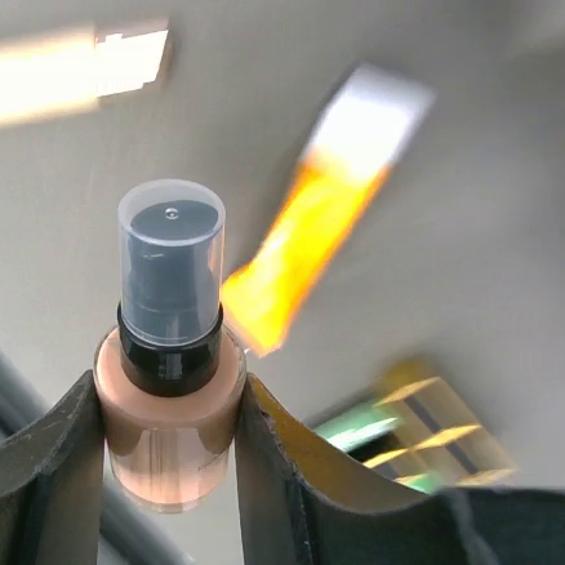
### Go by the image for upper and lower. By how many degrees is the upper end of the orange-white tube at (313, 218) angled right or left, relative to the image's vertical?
Right by 32°

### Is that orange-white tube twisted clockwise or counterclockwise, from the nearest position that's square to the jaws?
Clockwise

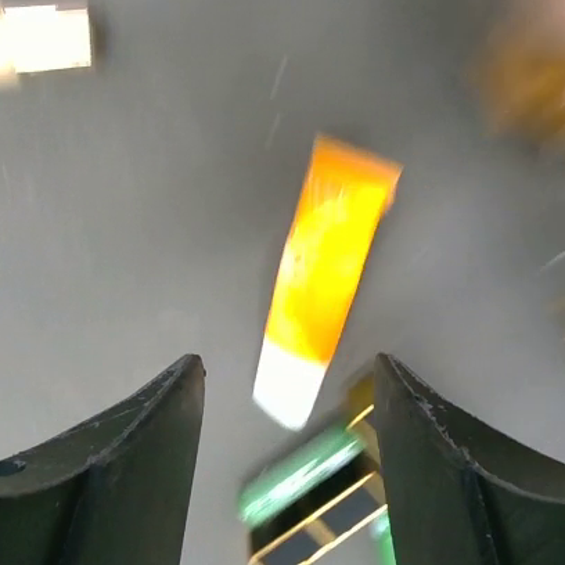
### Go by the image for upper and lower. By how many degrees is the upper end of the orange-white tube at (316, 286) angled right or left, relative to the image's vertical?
Right by 17°

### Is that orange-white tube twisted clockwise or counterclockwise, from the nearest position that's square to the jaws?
Clockwise

